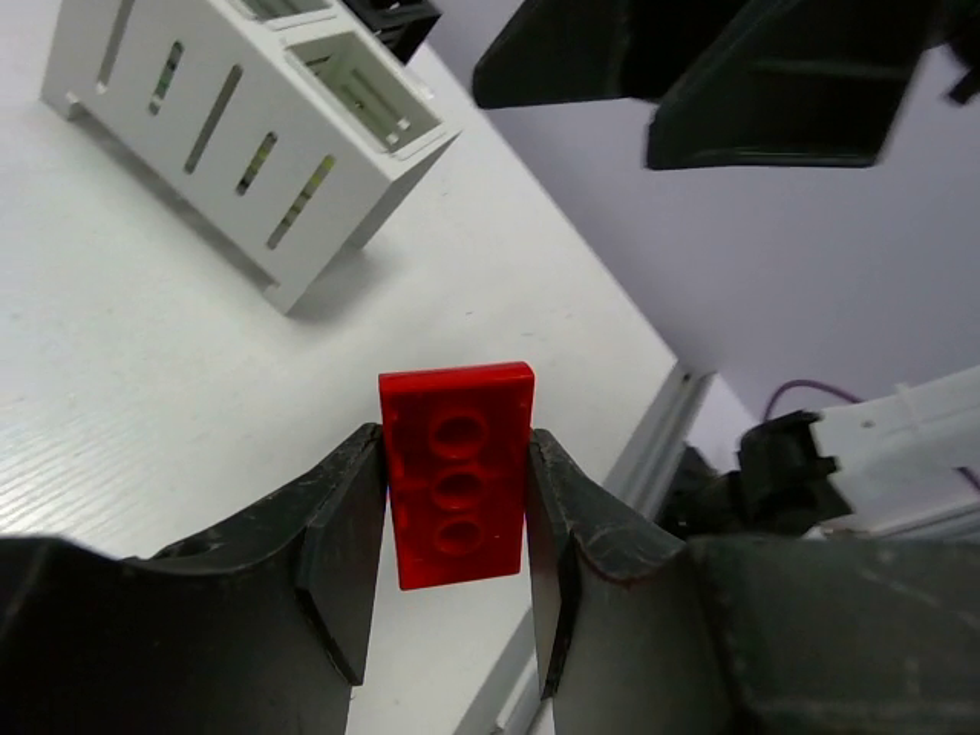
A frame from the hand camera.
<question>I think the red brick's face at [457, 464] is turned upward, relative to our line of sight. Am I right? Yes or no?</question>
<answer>No.</answer>
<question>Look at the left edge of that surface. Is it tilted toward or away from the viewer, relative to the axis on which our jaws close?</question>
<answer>Toward.</answer>
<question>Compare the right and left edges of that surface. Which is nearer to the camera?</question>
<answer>Left.</answer>
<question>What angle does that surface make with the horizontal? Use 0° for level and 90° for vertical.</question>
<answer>67 degrees.</answer>
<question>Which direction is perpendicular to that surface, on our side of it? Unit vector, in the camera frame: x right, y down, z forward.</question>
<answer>x=0.18, y=0.50, z=-0.85</answer>
